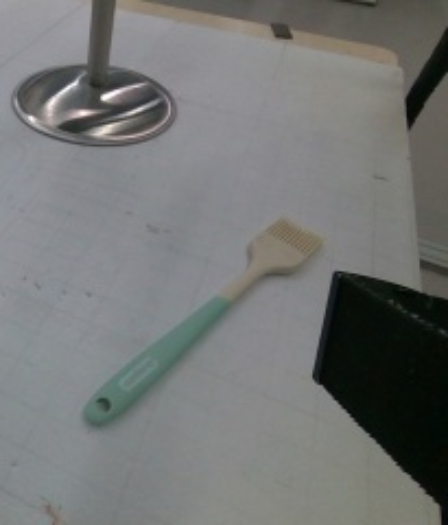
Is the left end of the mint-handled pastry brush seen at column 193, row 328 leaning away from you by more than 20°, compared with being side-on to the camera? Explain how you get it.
Ends: left column 87, row 423; right column 306, row 225
Axis, right to left (right, down, forward): [-0.52, 0.46, -0.71]
Result: No.
